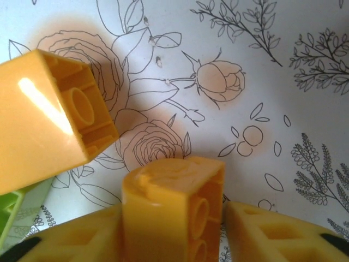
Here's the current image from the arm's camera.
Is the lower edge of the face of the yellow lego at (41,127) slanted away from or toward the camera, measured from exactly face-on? away
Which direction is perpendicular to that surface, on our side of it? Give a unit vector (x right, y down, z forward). x=-0.01, y=0.17, z=-0.99
